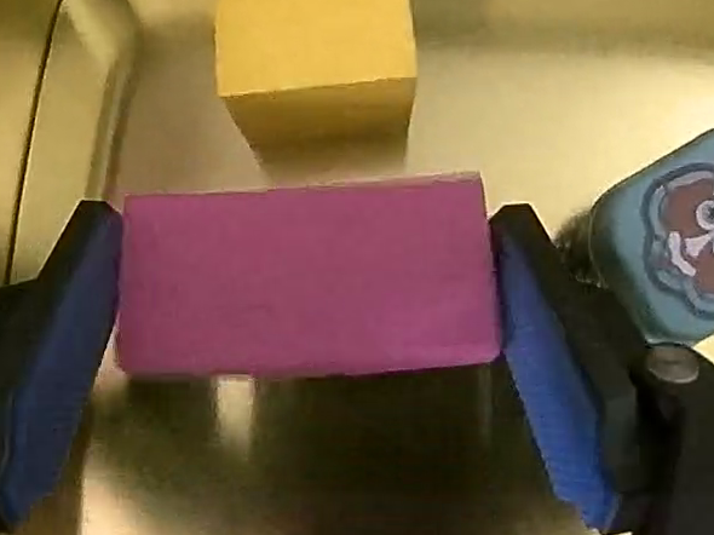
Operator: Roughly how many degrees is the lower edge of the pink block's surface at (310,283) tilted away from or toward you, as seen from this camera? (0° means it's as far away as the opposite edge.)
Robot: Toward by 4°
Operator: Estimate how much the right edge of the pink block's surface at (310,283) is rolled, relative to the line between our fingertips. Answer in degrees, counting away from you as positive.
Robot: -5
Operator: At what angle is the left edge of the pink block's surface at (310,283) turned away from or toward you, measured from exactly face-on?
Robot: Away by 3°
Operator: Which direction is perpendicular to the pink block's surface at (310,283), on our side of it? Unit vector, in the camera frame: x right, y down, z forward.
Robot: [0.00, -0.09, -1.00]
